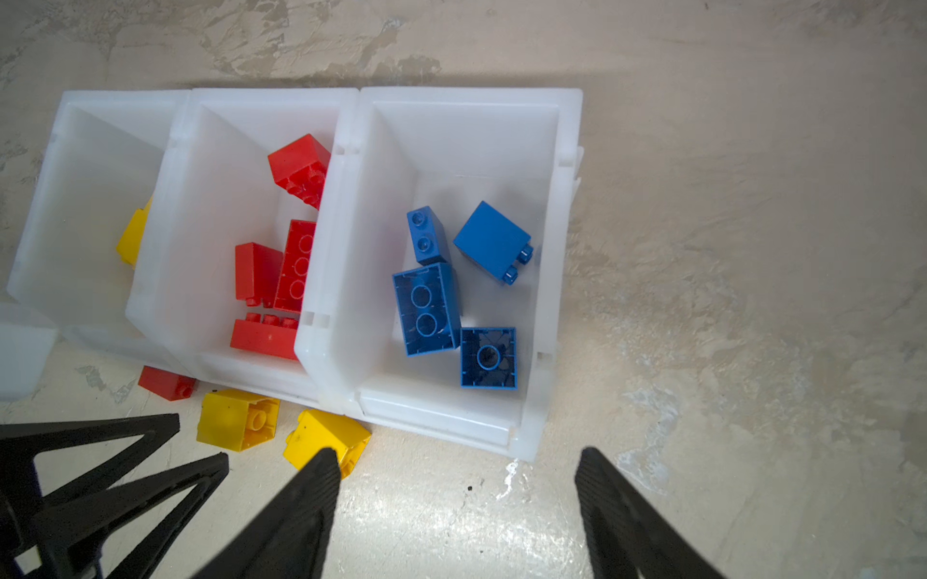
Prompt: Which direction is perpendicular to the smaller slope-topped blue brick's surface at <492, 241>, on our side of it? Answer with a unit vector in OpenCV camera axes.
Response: x=-0.17, y=-0.13, z=-0.98

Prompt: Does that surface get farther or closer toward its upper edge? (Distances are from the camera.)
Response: farther

